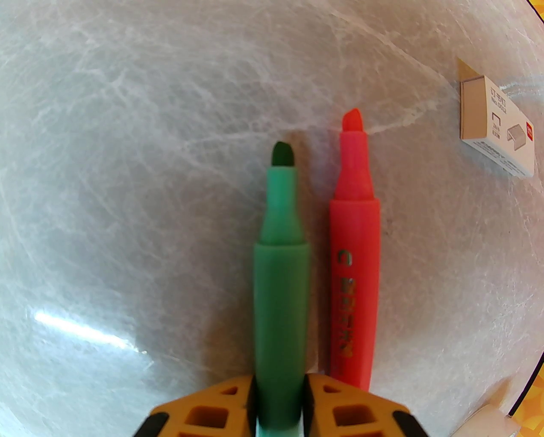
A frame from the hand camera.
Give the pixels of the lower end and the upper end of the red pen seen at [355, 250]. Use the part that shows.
[345, 390] and [350, 109]
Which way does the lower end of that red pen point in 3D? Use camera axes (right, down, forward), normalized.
x=0.03, y=1.00, z=0.08
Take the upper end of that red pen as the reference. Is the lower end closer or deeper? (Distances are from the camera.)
deeper
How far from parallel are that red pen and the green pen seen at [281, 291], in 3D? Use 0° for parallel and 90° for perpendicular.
4°
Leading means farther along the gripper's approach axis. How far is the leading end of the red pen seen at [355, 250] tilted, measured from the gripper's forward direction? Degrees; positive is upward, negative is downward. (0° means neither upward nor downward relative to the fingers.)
71
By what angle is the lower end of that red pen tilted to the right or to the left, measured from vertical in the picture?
1° to the left
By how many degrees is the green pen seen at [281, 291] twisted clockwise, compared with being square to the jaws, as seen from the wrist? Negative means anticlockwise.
1
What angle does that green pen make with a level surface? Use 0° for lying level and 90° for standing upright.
6°
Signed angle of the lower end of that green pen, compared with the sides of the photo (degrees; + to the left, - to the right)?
1
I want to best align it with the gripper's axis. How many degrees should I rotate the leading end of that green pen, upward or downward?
turn it 67° downward
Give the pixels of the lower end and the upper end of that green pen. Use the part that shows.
[278, 436] and [281, 142]
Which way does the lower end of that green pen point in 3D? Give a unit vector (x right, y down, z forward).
x=0.00, y=1.00, z=0.02
